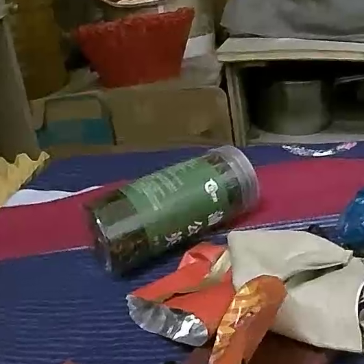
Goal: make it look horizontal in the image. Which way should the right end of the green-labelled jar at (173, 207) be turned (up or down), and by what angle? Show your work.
Ends: right (253, 167); left (94, 249)
Result: Turn it down by 27°.

